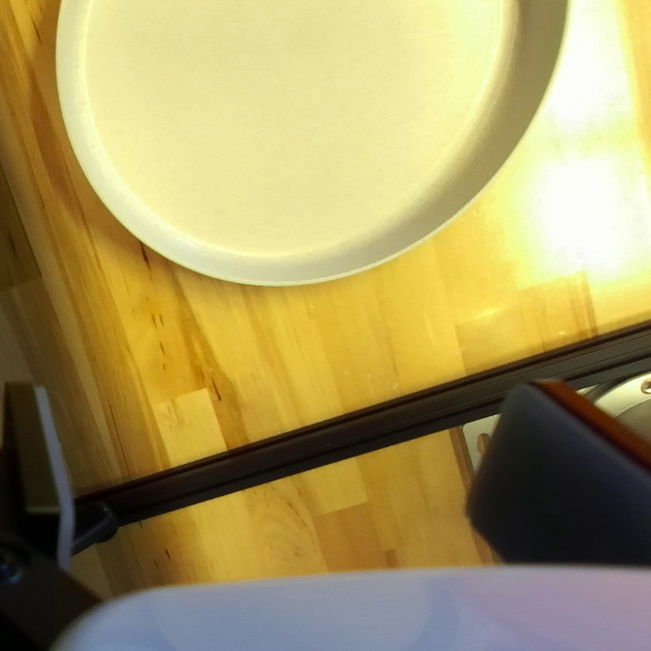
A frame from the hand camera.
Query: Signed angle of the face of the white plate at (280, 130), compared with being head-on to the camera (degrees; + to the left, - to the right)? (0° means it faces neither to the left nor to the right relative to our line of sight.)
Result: -14
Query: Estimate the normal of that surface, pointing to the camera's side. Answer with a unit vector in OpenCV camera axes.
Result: (0.29, 0.16, -0.94)
